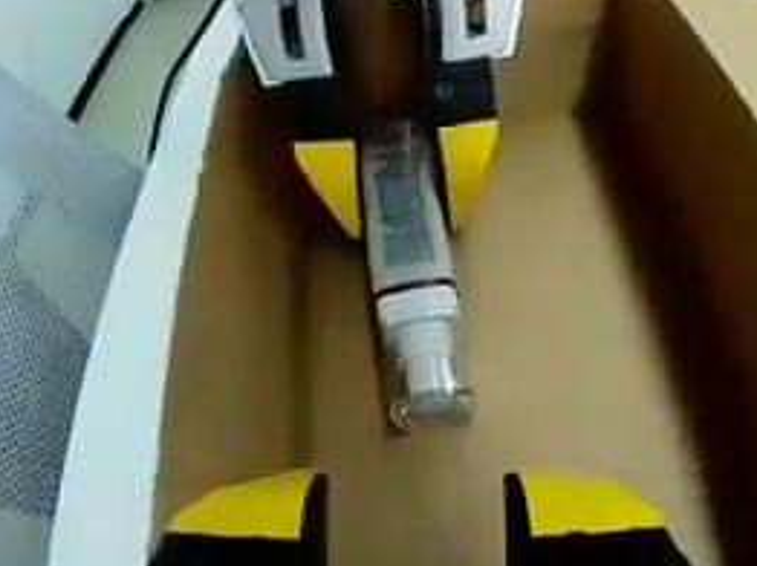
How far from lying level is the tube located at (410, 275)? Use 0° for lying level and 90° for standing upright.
12 deg
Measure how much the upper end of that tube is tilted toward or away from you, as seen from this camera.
Away from me by 25 deg
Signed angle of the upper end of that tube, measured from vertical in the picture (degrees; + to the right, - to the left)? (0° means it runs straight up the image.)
-9
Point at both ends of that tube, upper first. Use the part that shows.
(386, 123) and (435, 427)
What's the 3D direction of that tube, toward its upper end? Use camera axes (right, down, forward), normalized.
[-0.12, -0.91, 0.39]
